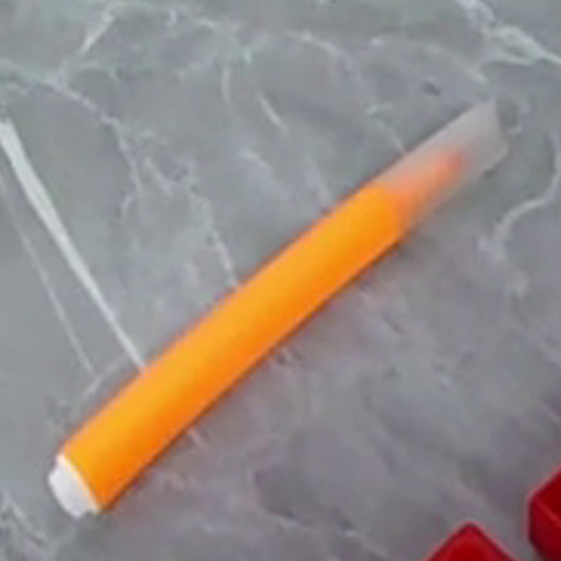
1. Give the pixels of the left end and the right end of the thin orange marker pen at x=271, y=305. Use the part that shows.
x=60, y=504 and x=505, y=122
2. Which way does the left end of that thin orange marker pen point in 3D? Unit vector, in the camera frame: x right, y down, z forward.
[-0.76, 0.57, -0.31]
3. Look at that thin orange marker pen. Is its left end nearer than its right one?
yes
